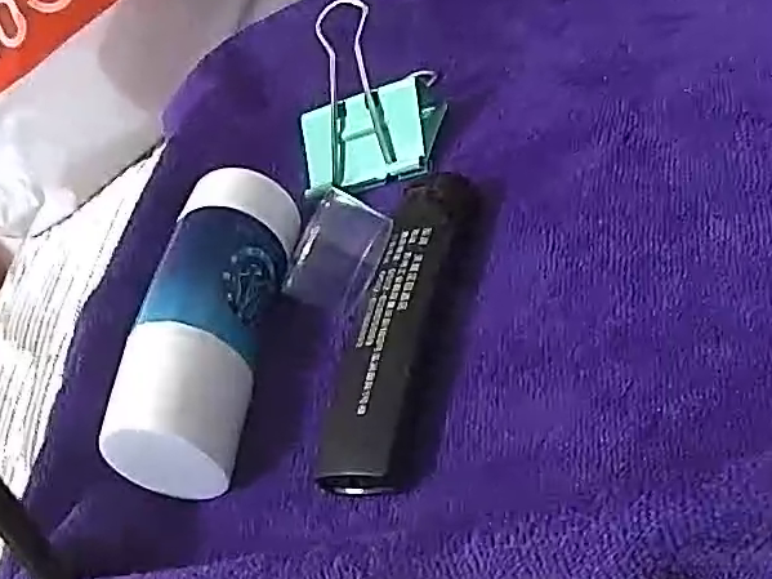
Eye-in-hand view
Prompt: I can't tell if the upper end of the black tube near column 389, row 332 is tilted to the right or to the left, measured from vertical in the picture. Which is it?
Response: to the right

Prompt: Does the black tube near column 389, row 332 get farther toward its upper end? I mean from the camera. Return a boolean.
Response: true

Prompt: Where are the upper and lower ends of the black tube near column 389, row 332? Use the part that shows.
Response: column 442, row 171 and column 350, row 498

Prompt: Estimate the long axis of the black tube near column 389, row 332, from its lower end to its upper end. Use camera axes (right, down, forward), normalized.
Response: [0.25, -0.79, 0.56]

